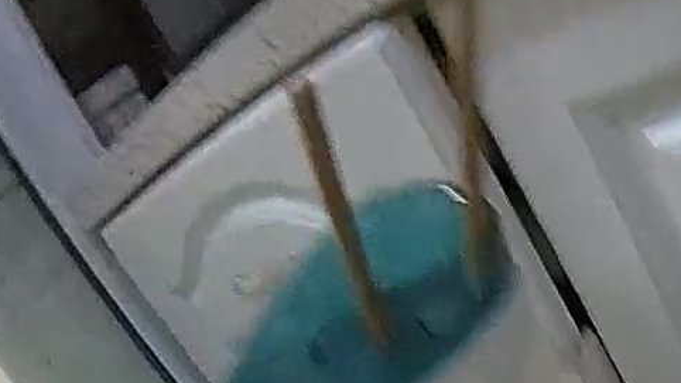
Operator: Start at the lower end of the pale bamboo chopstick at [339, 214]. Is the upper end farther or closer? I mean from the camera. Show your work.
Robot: Ends: upper [298, 79]; lower [386, 348]
Axis, lower to upper (right, down, forward): x=-0.34, y=-0.91, z=0.23
Result: farther
